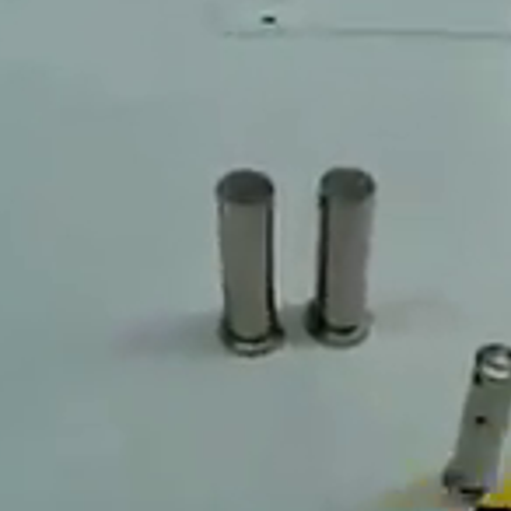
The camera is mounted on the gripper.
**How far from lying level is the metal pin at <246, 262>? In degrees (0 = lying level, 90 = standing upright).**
88°

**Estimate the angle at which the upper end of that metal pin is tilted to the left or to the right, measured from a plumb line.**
1° to the left

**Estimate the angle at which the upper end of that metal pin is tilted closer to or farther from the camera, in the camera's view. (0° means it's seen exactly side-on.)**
41° closer to the camera

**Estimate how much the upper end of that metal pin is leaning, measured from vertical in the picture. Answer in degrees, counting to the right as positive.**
-3

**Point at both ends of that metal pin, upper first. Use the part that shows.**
<244, 169> and <254, 355>

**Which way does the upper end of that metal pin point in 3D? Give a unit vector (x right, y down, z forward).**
(-0.01, -0.77, -0.64)

